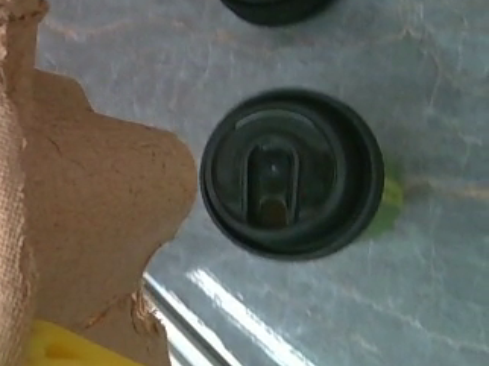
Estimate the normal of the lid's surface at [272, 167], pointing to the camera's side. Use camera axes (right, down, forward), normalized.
x=-0.43, y=-0.09, z=-0.90

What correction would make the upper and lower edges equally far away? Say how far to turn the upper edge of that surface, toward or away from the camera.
Turn it 7° toward the camera.

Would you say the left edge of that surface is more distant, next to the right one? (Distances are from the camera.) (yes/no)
Yes.

